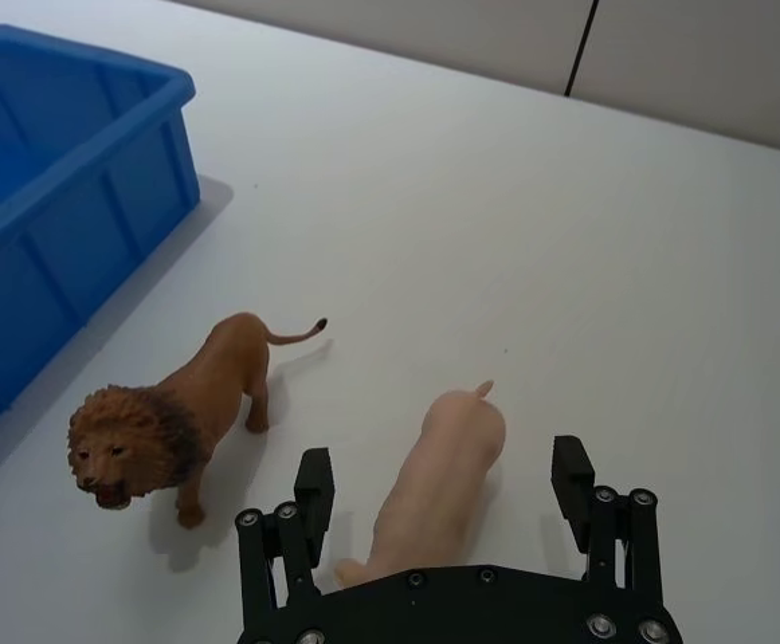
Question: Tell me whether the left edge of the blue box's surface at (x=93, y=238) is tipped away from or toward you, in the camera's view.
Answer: Toward.

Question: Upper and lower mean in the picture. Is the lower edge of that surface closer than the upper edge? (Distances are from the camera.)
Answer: No.

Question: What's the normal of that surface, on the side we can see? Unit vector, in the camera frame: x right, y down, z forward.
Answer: [0.95, 0.30, -0.09]

